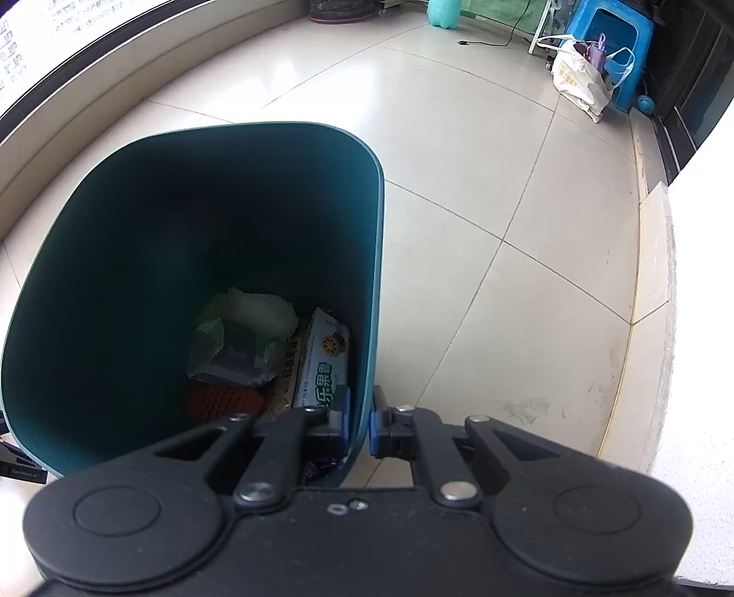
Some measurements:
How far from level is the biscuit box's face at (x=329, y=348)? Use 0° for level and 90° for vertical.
12°.
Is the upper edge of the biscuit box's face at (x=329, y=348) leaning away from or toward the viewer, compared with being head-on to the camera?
Away.
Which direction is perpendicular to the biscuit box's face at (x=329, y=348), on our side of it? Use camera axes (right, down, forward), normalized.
[0.22, -0.32, -0.92]
